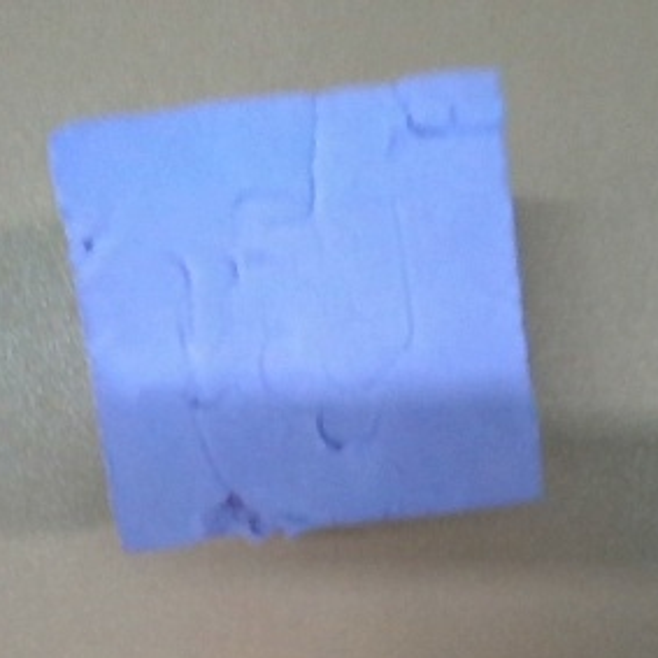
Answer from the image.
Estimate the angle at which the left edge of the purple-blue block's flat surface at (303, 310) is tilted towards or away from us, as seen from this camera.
Away from us by 2 degrees

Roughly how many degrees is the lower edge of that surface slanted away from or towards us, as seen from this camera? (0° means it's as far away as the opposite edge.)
Towards us by 6 degrees

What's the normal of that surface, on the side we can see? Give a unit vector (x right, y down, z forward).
[0.00, -0.09, -1.00]

